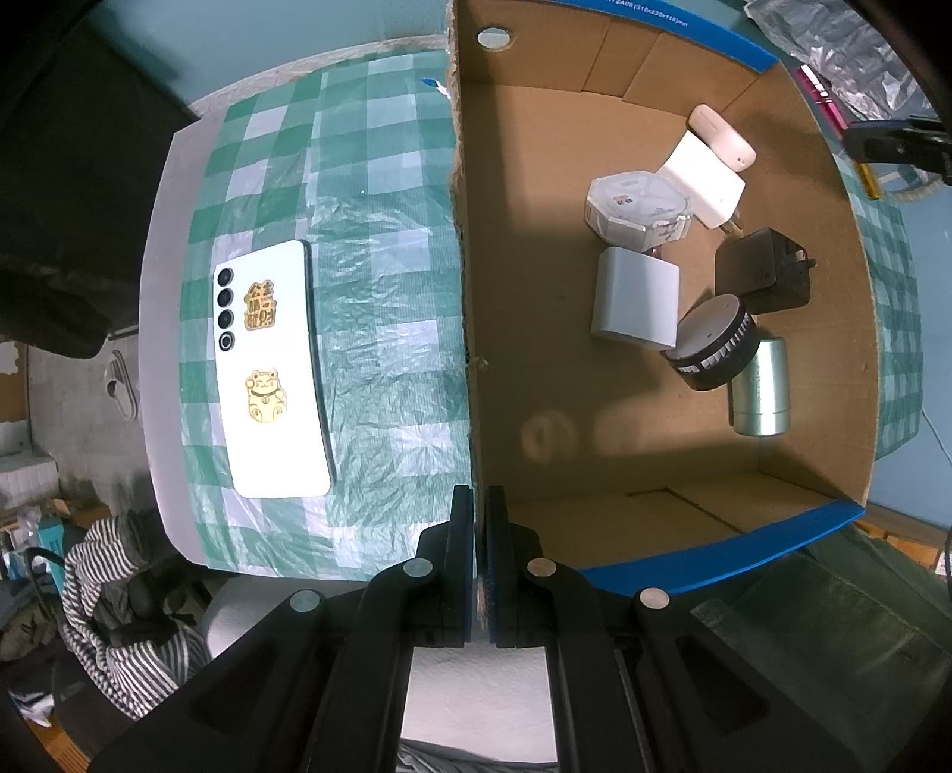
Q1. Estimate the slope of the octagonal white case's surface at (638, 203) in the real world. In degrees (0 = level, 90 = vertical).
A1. 23 deg

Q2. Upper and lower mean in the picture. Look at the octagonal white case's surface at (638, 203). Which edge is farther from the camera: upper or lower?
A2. the upper edge

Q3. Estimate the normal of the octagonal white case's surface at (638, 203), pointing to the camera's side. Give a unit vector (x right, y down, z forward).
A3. (-0.14, -0.33, -0.93)

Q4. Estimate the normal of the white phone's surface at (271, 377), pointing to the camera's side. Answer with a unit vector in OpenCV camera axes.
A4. (0.06, 0.03, -1.00)

